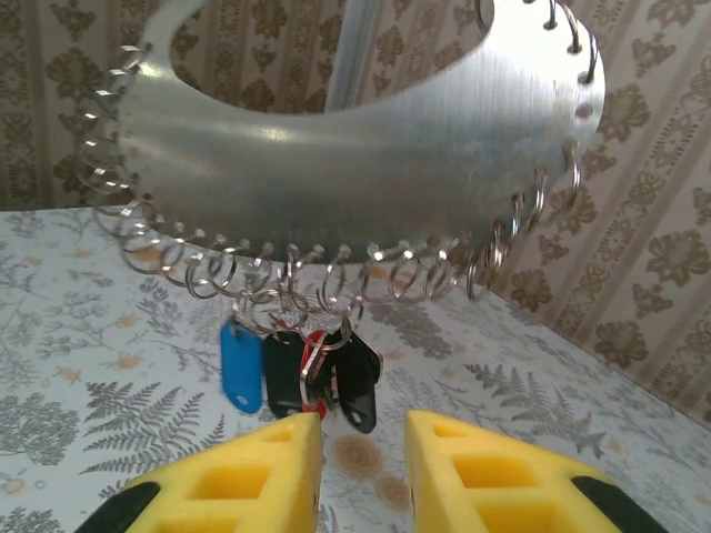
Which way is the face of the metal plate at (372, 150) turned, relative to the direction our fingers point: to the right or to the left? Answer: to the left
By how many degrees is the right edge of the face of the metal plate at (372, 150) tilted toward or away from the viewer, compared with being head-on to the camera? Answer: toward the viewer by 17°
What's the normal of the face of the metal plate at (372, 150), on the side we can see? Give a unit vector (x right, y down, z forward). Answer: (-0.32, 0.09, -0.94)
